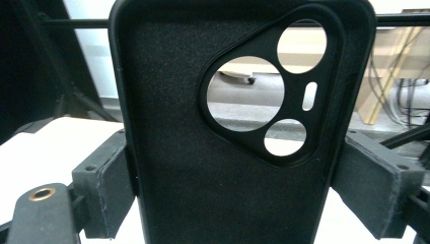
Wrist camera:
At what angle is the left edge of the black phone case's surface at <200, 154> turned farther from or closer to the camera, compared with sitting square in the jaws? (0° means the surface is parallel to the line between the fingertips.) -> 1 deg closer to the camera.
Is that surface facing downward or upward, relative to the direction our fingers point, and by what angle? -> 4 deg downward.
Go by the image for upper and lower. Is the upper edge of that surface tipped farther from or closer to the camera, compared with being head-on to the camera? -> Closer to the camera.
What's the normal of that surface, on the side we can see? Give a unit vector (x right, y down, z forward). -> [0.03, 0.38, -0.93]
